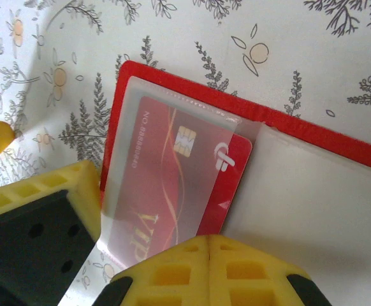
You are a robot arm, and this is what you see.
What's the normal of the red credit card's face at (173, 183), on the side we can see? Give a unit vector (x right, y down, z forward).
x=-0.56, y=0.10, z=-0.82
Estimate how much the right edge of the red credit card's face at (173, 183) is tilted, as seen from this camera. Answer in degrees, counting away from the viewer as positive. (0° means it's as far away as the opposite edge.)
-37
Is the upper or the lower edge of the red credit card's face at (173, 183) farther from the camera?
The lower edge
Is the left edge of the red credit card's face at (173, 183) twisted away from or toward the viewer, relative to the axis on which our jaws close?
Away from the viewer
